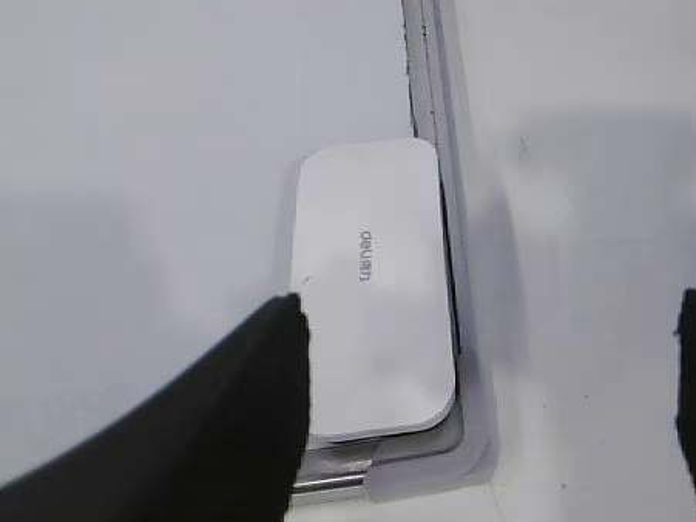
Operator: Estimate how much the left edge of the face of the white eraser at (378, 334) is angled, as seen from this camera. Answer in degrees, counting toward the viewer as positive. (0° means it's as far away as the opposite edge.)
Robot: -8
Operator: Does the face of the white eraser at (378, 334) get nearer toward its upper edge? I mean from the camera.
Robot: No
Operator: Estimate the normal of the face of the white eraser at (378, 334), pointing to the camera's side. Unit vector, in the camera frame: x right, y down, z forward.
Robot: [-0.16, -0.46, -0.88]
